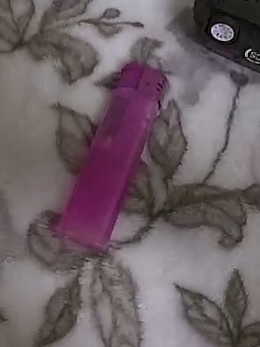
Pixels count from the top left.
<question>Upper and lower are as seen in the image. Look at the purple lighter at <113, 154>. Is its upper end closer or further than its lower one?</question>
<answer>Further</answer>
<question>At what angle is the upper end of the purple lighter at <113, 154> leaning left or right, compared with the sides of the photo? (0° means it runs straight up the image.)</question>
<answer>21° right</answer>
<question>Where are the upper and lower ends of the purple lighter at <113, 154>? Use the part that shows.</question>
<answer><147, 65> and <78, 244></answer>
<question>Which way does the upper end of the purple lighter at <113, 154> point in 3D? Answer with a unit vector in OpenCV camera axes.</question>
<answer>[0.32, -0.88, 0.36]</answer>
